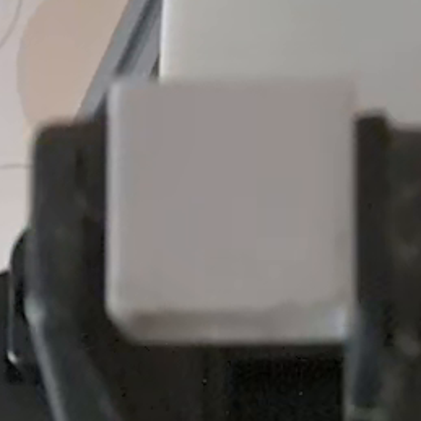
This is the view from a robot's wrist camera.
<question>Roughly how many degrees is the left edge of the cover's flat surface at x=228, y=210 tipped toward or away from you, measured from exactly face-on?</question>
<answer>Away by 5°.</answer>
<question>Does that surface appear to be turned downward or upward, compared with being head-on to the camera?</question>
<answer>Up.</answer>
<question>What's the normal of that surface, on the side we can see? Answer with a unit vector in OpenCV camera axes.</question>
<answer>[-0.10, -0.33, -0.94]</answer>
